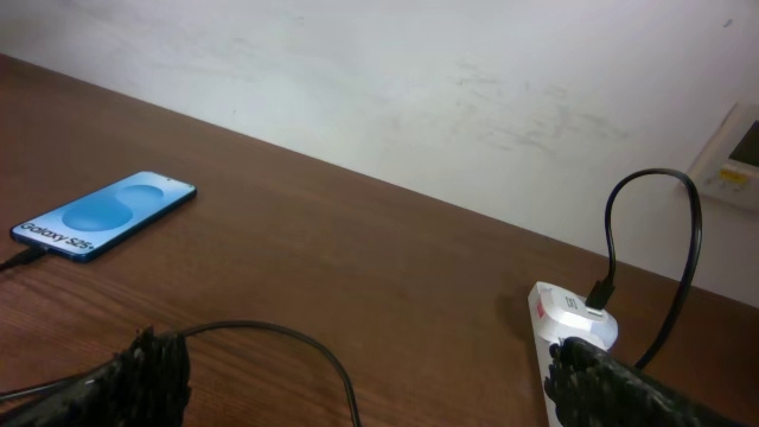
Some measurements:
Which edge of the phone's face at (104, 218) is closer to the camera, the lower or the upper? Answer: The lower edge
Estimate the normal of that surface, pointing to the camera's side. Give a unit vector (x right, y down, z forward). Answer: (0.24, -0.85, -0.47)
